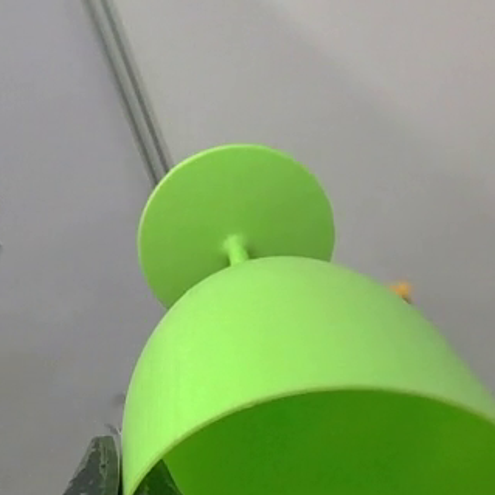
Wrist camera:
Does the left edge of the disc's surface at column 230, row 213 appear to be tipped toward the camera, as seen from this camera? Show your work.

Normal (right, down, forward): [0.17, 0.15, -0.98]
Result: yes

